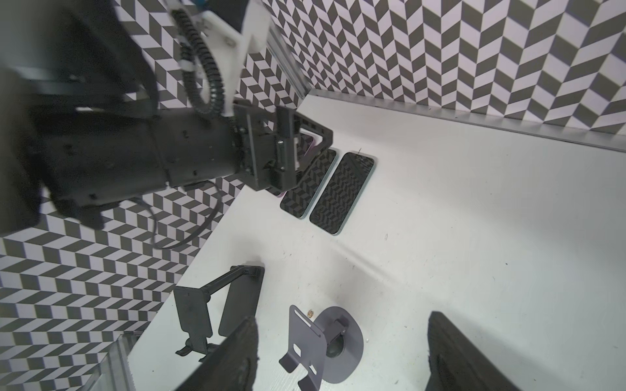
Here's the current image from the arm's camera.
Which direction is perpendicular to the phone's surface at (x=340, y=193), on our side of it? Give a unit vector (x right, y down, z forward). x=-0.47, y=-0.44, z=-0.76
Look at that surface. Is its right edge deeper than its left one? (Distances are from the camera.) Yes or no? no
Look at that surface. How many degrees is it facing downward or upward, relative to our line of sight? 29° upward
